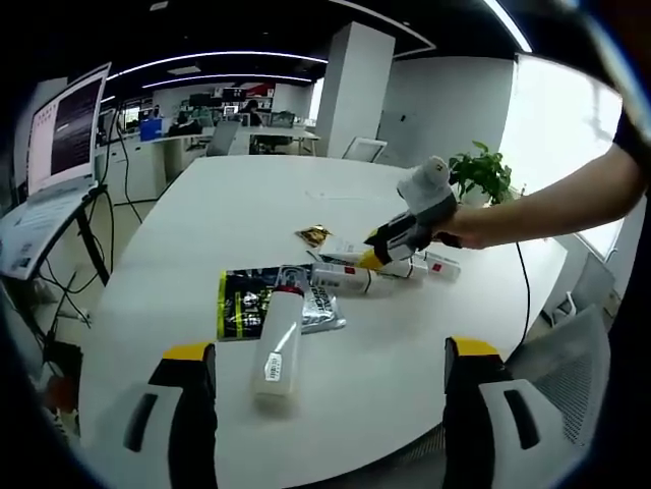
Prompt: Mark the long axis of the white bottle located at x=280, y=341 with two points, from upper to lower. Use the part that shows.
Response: x=289, y=286 and x=271, y=396

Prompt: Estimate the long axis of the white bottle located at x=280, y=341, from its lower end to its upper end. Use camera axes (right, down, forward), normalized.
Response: [0.01, -0.56, 0.83]

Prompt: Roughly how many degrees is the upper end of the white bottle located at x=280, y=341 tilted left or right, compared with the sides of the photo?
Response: 9 degrees right

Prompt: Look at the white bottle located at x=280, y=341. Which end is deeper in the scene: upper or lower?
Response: upper

